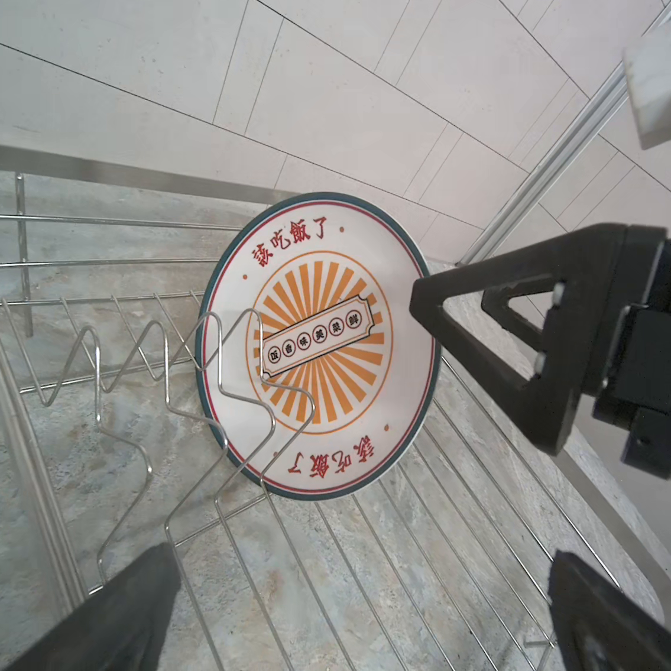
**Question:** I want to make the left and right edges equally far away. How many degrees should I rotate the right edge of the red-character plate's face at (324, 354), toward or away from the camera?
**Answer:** Turn it away from the camera by 30°.

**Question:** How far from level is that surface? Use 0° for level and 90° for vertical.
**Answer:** 68°.

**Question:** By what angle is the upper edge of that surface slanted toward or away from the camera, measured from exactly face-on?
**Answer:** Away from the camera by 5°.

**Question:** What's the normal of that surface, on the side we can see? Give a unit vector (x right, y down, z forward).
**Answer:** (-0.48, -0.12, -0.87)

